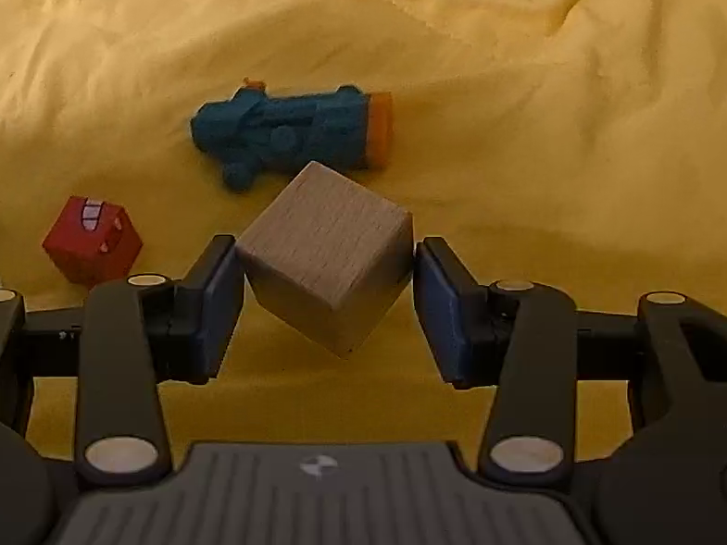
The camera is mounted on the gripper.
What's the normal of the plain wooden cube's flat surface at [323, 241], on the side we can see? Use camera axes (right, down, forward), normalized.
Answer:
x=-0.11, y=-0.50, z=-0.86
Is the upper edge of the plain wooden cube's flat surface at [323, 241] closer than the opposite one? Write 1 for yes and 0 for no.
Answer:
0
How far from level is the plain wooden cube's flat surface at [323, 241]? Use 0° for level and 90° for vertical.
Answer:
7°
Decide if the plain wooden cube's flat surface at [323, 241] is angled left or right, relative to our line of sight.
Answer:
Left
